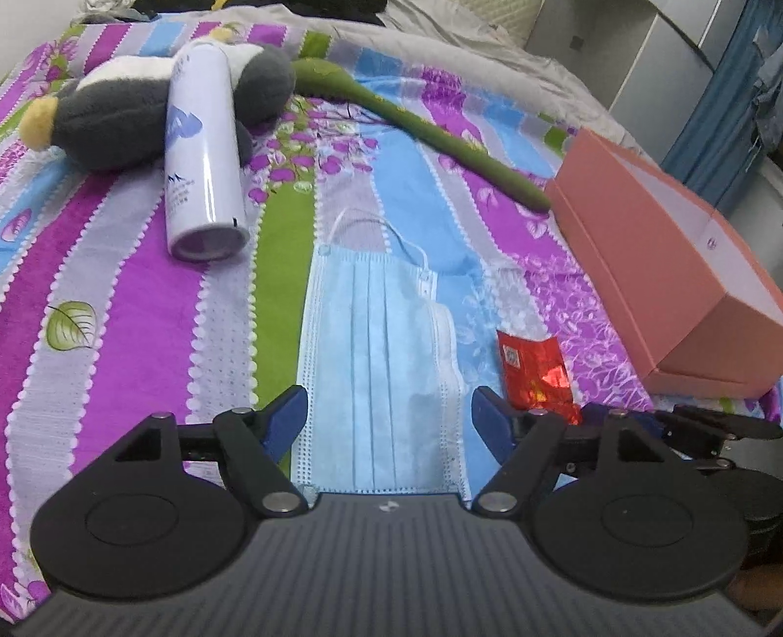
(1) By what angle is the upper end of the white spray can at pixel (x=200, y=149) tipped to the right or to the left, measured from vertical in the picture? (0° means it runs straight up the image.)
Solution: 1 deg to the left.
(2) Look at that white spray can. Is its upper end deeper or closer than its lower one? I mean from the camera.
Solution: Deeper.
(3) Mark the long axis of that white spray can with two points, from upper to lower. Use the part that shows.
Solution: (x=205, y=40) and (x=208, y=260)
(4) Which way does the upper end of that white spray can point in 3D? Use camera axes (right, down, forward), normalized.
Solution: (-0.27, -0.95, 0.14)
